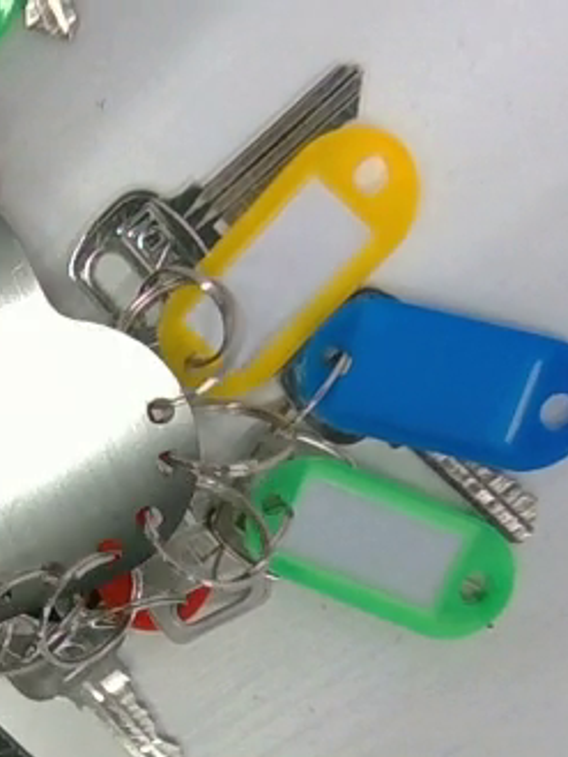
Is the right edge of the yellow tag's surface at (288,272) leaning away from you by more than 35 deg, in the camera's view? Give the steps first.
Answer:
Normal (right, down, forward): [0.23, 0.10, -0.97]
Result: No
